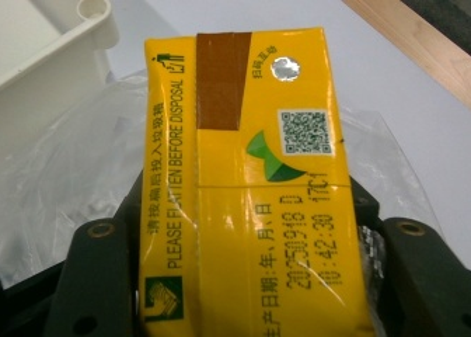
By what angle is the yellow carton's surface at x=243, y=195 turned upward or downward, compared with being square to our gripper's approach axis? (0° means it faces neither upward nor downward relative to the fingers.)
up by 34 degrees
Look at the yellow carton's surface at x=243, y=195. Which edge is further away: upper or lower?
upper
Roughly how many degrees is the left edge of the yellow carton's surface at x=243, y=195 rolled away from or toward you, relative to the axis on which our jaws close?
away by 4 degrees
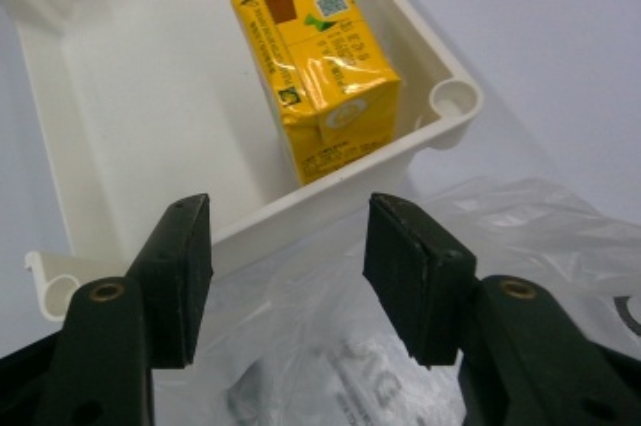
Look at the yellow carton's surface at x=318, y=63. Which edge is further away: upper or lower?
upper
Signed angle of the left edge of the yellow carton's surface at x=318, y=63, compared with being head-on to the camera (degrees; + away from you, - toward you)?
7
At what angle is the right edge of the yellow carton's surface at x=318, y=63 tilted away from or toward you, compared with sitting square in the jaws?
toward by 13 degrees
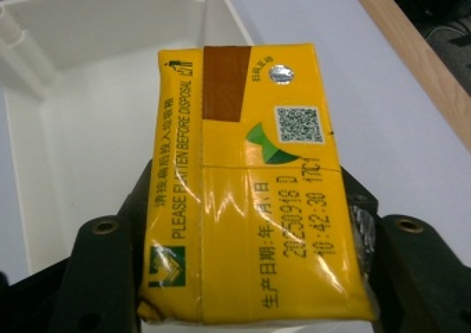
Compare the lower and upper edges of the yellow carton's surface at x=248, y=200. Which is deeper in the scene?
upper
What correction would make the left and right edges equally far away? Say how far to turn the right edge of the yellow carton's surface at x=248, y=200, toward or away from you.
turn it toward me by 3 degrees
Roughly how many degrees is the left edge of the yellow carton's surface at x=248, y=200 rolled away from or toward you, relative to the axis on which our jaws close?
away by 2 degrees
